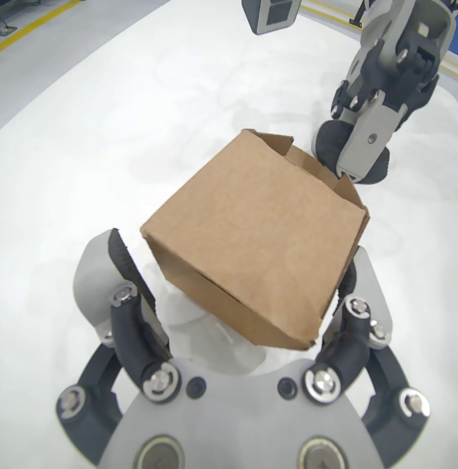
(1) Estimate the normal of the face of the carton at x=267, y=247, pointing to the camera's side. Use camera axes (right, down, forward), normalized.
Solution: x=0.04, y=-0.40, z=-0.92
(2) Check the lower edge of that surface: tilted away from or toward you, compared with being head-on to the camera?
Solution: Toward.
